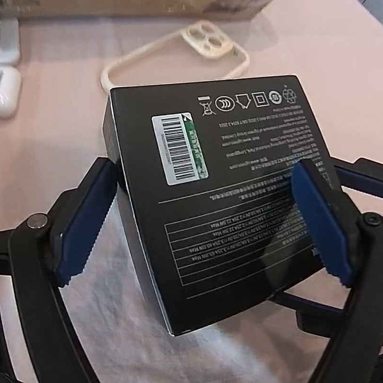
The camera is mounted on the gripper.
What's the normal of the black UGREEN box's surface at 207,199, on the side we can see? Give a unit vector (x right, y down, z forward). x=0.30, y=-0.08, z=-0.95
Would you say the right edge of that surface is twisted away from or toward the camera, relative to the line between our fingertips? Away.
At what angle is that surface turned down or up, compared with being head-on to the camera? Up by 4 degrees.
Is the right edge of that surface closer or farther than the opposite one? Farther.
